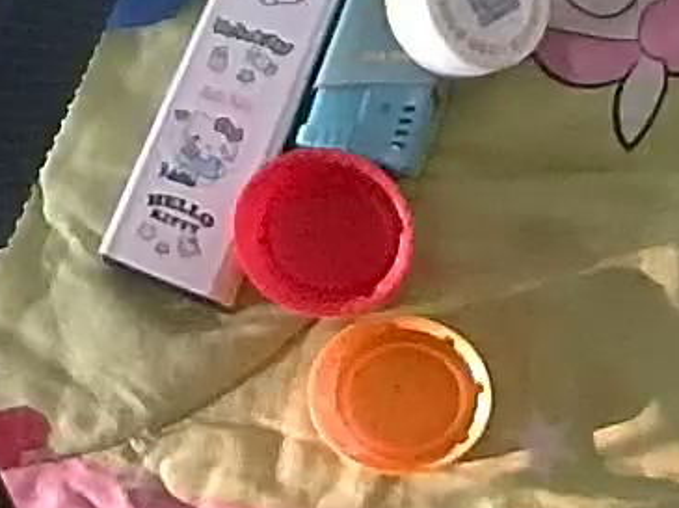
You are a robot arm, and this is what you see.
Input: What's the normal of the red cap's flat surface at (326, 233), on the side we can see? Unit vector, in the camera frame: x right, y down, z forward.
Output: (-0.05, 0.10, -0.99)
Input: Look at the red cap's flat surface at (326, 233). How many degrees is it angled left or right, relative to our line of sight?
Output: left by 4 degrees
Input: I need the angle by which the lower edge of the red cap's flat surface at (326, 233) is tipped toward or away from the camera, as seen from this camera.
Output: away by 5 degrees
